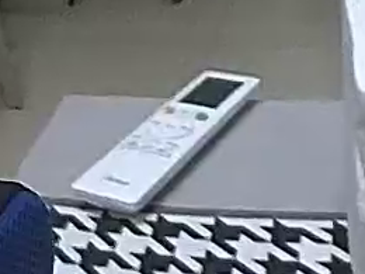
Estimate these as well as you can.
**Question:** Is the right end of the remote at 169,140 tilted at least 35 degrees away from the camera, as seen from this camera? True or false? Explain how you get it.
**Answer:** Ends: right 251,70; left 88,209
Axis, left to right (right, down, forward): (0.52, -0.45, 0.73)
Result: True

